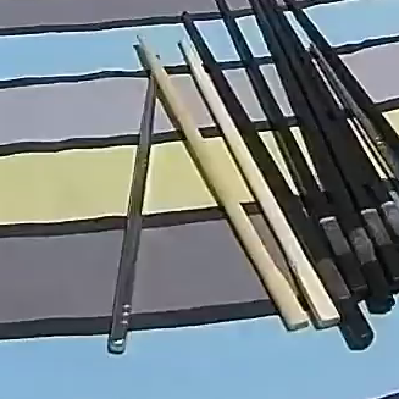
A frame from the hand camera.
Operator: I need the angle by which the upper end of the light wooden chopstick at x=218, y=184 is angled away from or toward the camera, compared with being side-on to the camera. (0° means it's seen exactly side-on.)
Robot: away from the camera by 45 degrees
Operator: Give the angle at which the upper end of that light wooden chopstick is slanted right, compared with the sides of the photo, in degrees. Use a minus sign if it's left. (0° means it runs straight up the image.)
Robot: -30
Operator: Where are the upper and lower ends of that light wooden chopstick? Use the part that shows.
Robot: x=137, y=39 and x=301, y=327
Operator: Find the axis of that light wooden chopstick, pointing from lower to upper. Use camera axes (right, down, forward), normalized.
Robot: x=-0.34, y=-0.66, z=0.66
